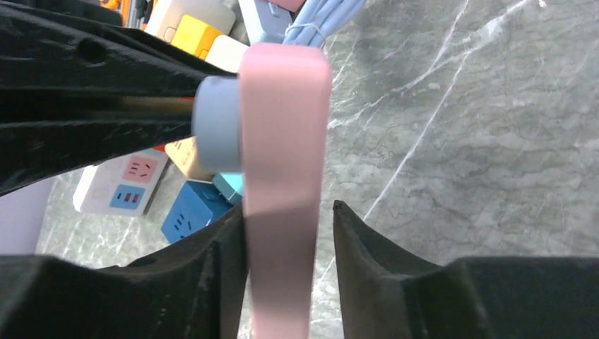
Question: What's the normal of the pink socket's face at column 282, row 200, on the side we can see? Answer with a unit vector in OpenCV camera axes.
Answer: (0.00, 0.45, -0.89)

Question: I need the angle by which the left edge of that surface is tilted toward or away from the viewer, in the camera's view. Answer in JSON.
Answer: {"direction": "away", "degrees": 4}

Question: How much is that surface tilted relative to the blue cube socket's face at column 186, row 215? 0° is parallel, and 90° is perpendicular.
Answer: 48 deg.

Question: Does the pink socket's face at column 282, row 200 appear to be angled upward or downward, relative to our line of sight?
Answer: Down.

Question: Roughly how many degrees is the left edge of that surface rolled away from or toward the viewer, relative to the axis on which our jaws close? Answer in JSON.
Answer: {"direction": "toward", "degrees": 1}

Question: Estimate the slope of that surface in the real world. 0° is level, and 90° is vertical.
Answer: 48 deg.

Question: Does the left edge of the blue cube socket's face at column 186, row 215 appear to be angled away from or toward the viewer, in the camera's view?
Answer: Away.

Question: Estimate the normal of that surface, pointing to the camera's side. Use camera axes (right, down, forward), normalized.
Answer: (-0.53, -0.16, -0.83)

